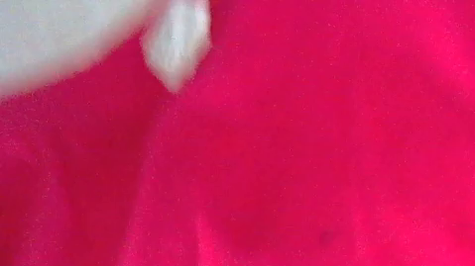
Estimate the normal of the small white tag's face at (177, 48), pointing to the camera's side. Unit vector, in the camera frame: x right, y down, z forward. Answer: (0.10, -0.05, -0.99)
